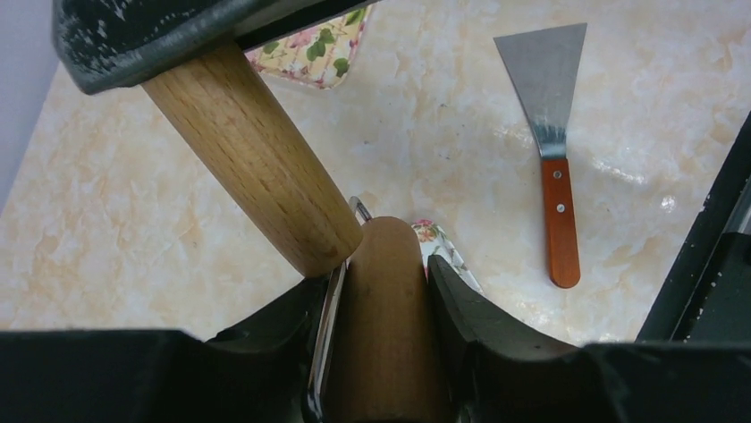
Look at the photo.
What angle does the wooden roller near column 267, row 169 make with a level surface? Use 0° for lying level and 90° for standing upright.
29°.
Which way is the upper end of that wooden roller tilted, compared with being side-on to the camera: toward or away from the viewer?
Toward the viewer.
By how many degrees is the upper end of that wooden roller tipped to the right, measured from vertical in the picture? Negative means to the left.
-36
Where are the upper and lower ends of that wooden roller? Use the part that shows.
column 184, row 58 and column 337, row 265
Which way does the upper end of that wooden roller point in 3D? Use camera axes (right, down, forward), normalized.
(-0.50, -0.78, -0.37)
